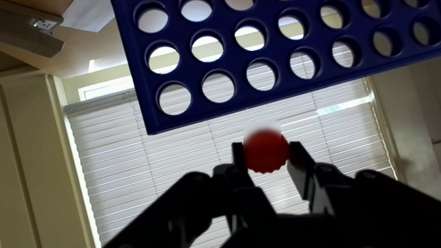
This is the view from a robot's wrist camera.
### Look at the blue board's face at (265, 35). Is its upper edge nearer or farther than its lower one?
farther

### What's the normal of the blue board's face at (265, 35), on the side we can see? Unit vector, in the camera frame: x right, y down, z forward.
[0.06, -0.07, -1.00]

